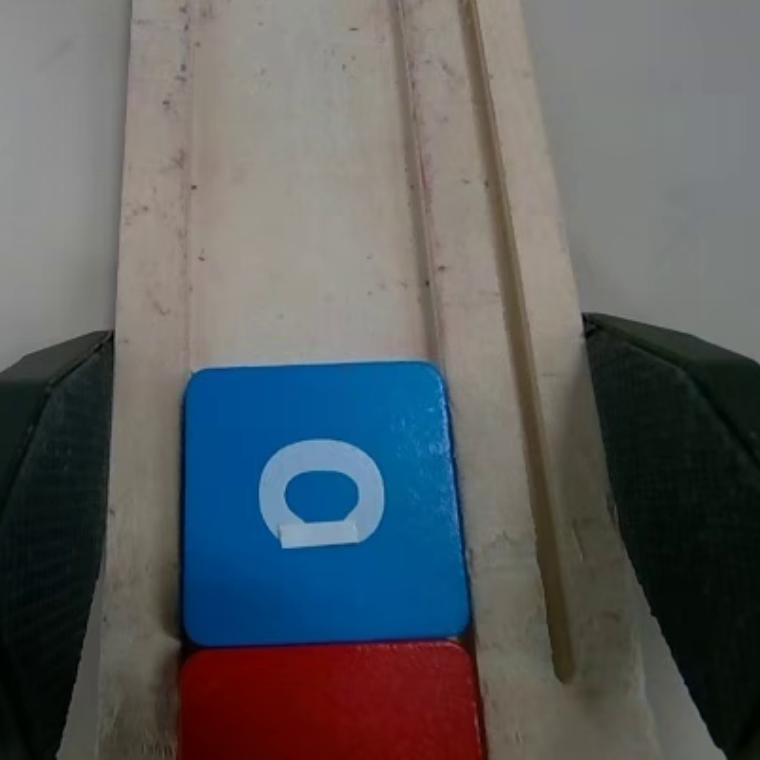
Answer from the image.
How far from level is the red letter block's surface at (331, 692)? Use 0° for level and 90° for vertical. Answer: 4 deg
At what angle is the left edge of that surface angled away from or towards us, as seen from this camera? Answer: 3 deg towards us
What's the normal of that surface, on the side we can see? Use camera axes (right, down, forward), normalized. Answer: [0.11, -0.32, -0.94]
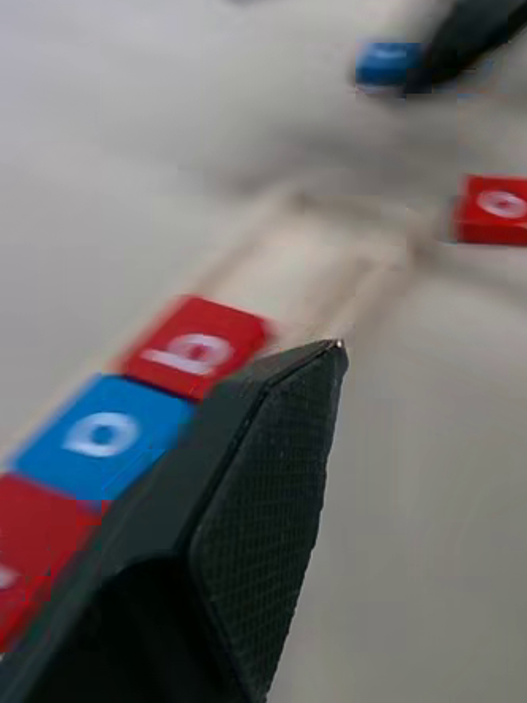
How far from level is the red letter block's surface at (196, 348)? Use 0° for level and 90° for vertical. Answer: 1 deg
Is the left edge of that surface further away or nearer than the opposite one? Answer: Further away
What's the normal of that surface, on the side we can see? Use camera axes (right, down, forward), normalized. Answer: [-0.19, -0.65, -0.73]
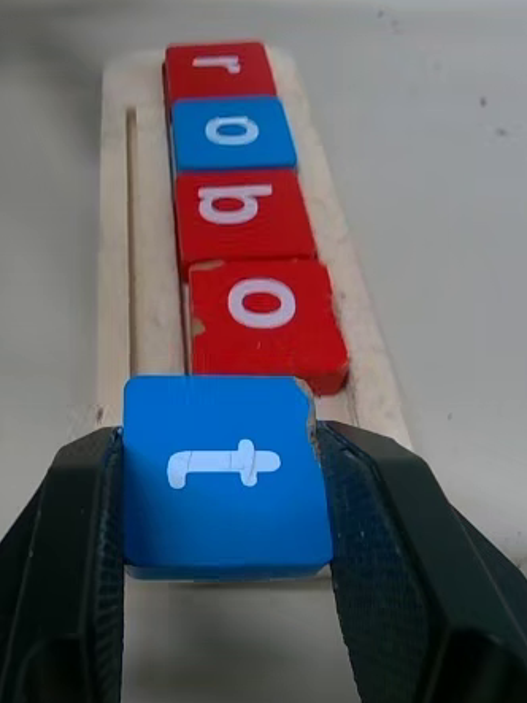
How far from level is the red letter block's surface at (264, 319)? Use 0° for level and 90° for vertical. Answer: 1 deg
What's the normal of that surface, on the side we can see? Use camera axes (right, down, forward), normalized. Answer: [0.08, -0.61, -0.79]
